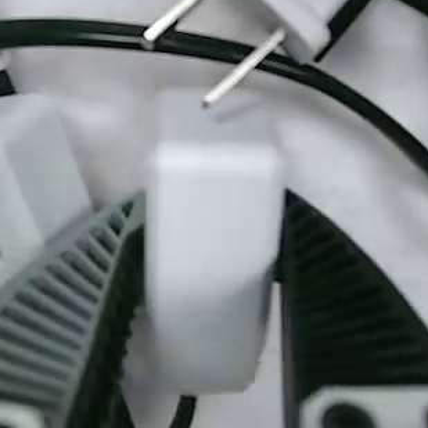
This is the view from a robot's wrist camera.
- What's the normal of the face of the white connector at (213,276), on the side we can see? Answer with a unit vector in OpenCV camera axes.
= x=-0.01, y=0.56, z=-0.83
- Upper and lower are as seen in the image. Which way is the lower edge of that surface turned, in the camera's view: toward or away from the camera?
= away from the camera
